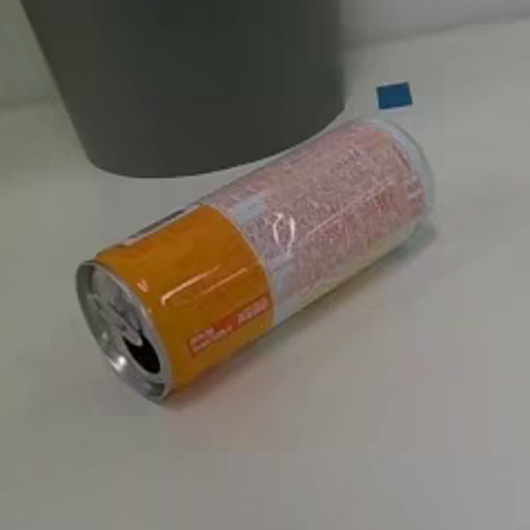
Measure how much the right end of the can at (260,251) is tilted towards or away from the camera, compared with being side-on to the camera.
Away from the camera by 31°.
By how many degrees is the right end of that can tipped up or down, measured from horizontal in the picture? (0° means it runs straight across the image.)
Up by 32°.
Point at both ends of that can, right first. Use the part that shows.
(421,151) and (101,351)
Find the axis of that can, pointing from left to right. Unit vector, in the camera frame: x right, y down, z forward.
[0.73, -0.47, 0.49]
